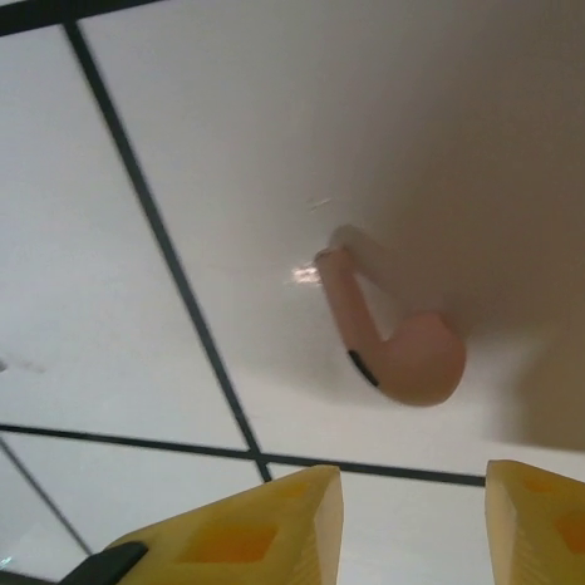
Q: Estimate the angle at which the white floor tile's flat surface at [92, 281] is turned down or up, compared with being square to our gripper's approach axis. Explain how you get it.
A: Normal (right, down, forward): [-0.43, 0.51, -0.75]
Fingers: [0.20, -0.42, 0.89]
Result: 6° down.
